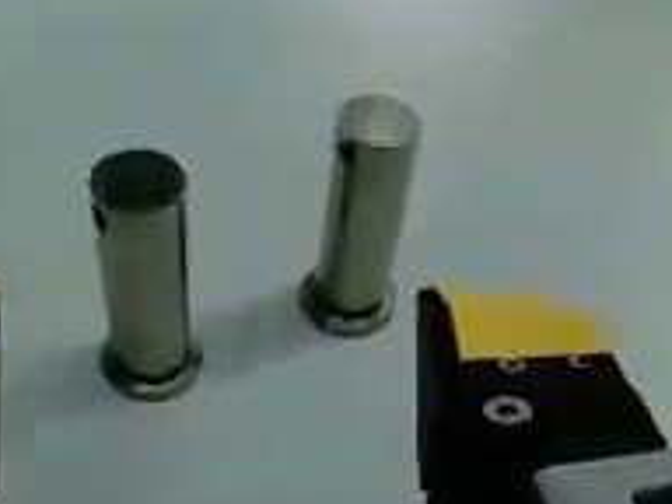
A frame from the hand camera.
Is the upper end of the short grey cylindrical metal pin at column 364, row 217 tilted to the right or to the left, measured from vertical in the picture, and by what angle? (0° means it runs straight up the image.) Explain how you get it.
Ends: upper column 380, row 97; lower column 345, row 336
Result: 8 degrees to the right.

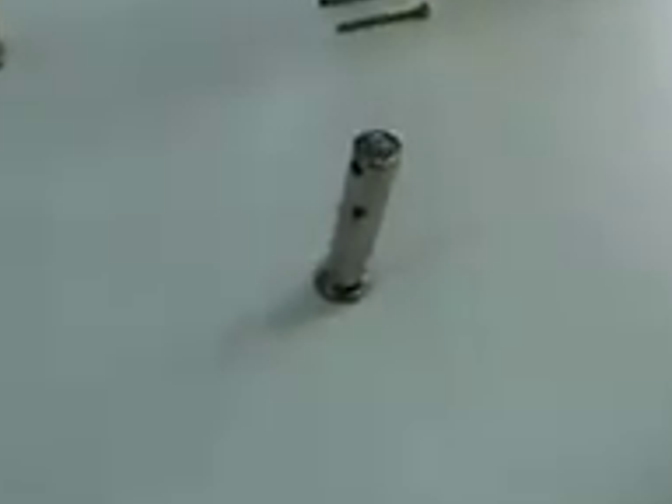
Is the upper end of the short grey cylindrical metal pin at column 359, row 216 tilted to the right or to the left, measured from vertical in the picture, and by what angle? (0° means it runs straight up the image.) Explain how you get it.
Ends: upper column 382, row 130; lower column 335, row 302
Result: 15 degrees to the right.

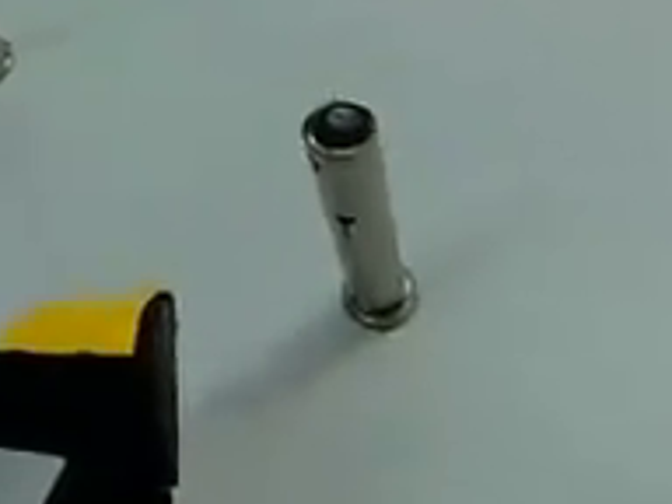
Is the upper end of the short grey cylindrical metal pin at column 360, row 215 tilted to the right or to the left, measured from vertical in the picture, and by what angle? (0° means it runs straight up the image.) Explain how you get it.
Ends: upper column 335, row 101; lower column 389, row 328
Result: 14 degrees to the left.

